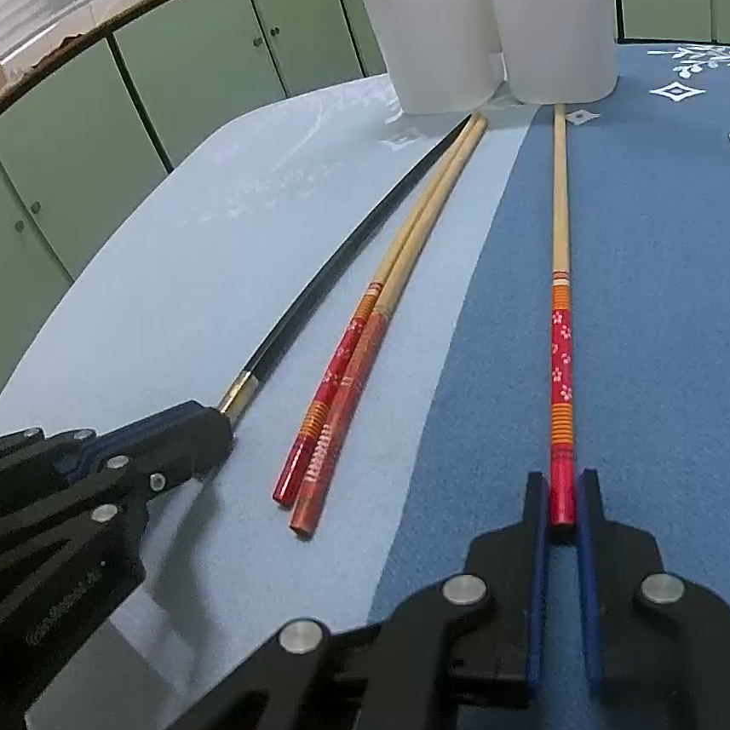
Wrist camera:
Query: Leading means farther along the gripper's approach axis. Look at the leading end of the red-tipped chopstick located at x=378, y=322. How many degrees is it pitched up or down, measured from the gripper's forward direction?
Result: 37 degrees up
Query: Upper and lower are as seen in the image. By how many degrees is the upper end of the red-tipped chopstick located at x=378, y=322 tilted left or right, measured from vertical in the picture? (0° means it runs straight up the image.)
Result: 24 degrees right
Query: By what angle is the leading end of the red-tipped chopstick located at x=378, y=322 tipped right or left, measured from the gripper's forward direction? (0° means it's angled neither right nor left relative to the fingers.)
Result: 8 degrees right
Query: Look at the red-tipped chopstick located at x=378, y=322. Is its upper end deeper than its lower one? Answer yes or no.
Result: yes
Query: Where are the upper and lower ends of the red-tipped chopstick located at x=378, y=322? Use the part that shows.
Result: x=481, y=117 and x=298, y=536
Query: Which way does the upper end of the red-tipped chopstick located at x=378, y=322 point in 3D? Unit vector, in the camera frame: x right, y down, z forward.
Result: (0.33, -0.78, 0.53)
